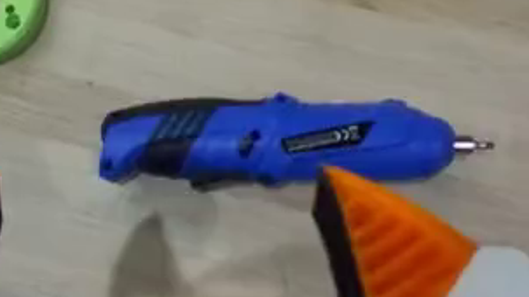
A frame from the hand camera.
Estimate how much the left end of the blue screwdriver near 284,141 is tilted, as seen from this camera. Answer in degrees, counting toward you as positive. 3
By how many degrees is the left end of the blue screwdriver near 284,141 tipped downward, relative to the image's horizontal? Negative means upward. 0
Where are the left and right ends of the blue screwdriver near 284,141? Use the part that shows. 100,141 and 493,142
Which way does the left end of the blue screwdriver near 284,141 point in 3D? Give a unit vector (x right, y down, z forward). (-1.00, 0.00, -0.02)
